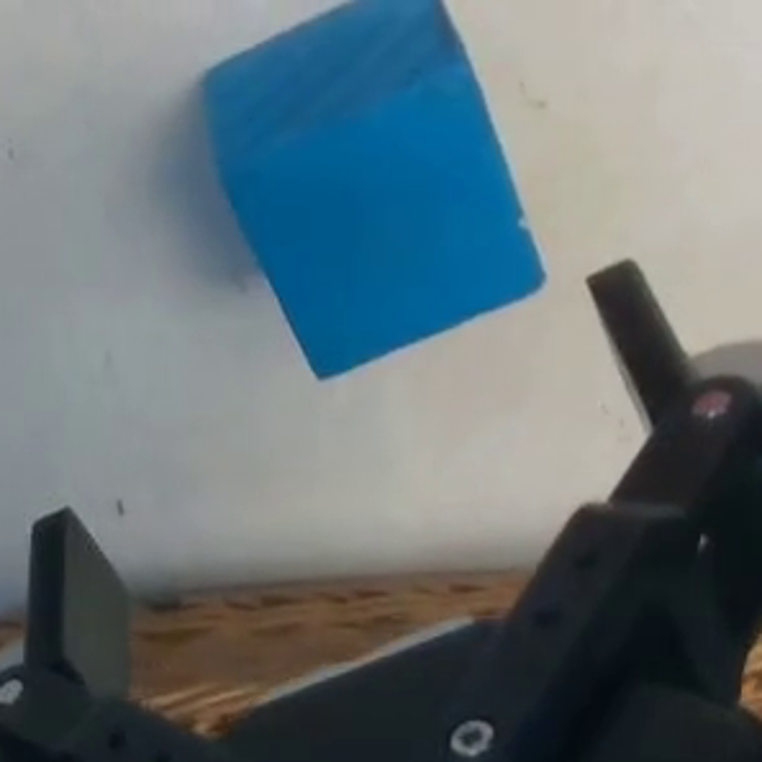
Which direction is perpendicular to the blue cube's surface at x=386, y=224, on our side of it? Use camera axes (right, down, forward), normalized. x=0.08, y=0.52, z=-0.85
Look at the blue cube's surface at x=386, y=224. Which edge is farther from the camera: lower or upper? Lower
